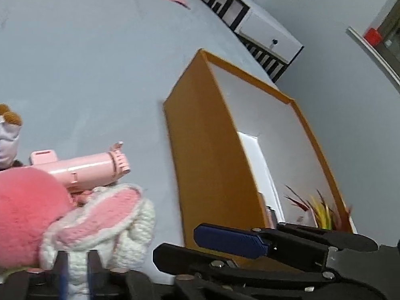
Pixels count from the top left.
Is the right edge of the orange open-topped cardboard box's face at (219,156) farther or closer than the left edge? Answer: closer
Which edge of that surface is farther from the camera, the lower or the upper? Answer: upper
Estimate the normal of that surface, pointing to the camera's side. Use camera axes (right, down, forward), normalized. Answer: x=-0.80, y=-0.25, z=-0.54
